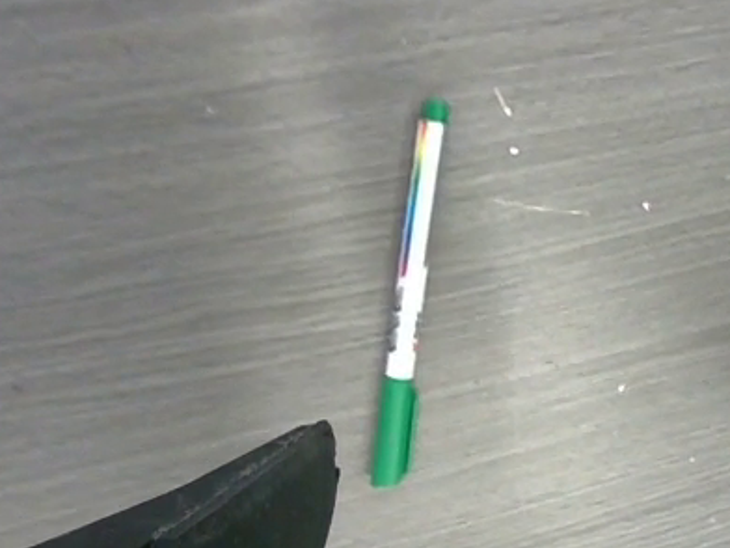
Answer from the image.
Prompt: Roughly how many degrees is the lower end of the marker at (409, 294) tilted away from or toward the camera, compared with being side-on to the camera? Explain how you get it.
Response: Ends: lower (387, 488); upper (432, 98)
Axis, upper to lower (right, down, forward): (-0.11, 0.99, 0.07)
Result: away from the camera by 6°

